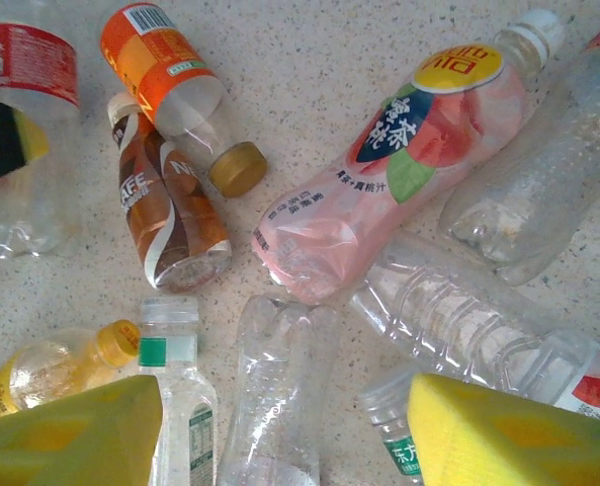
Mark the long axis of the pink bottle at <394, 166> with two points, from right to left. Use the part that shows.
<559, 19> and <271, 276>
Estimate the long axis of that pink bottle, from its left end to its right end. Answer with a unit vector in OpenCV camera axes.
(0.74, -0.66, -0.11)
